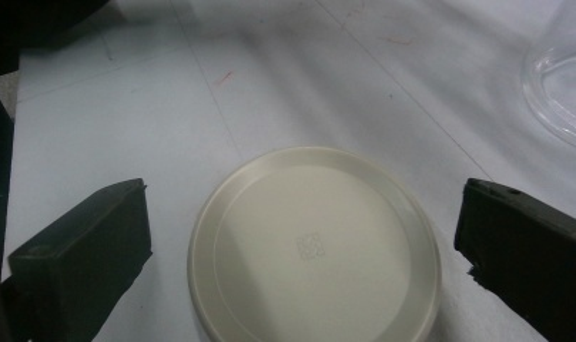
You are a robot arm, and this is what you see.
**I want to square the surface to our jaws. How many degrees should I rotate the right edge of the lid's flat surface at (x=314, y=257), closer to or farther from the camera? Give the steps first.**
Normal (right, down, forward): [-0.04, -0.54, -0.84]
Line between the fingertips: [1.00, 0.01, 0.05]
Result: Turn it 5 degrees farther from the camera.

